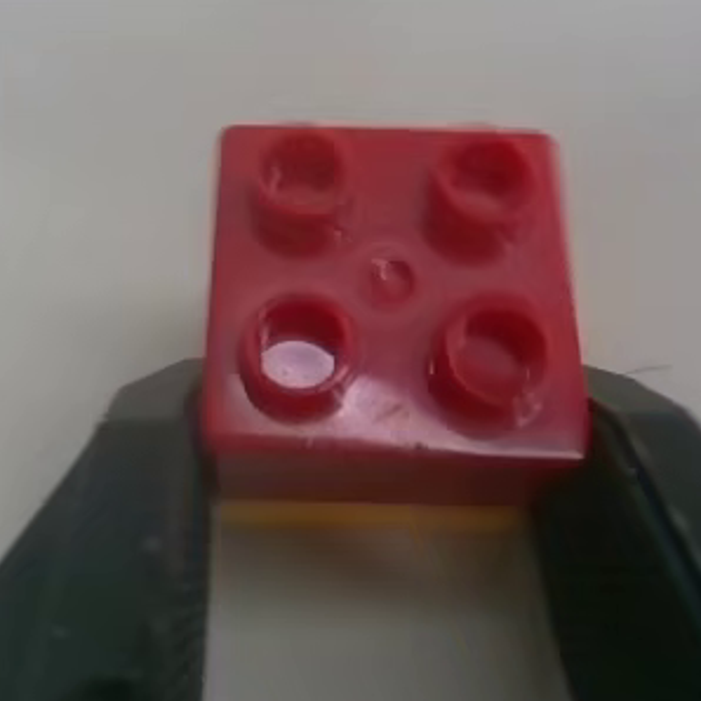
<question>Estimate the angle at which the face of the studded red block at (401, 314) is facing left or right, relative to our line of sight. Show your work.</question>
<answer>Normal (right, down, forward): (0.06, -0.36, -0.93)
Result: 7 deg right.</answer>
